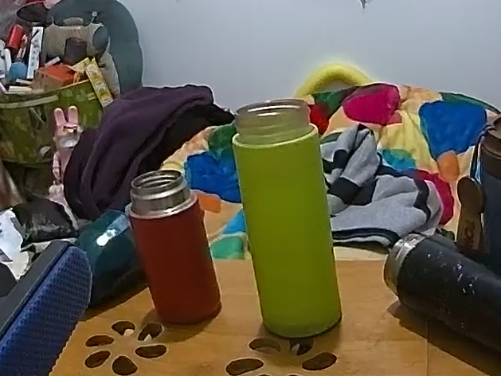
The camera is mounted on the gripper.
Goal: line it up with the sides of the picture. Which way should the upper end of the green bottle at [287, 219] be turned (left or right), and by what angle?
Turn it right by 7°
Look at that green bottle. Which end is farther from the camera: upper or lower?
Lower
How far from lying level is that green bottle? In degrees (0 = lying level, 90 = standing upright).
89°
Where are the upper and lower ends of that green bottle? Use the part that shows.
[274, 100] and [301, 337]
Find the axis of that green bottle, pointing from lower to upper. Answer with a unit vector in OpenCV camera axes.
[-0.12, -0.93, -0.35]
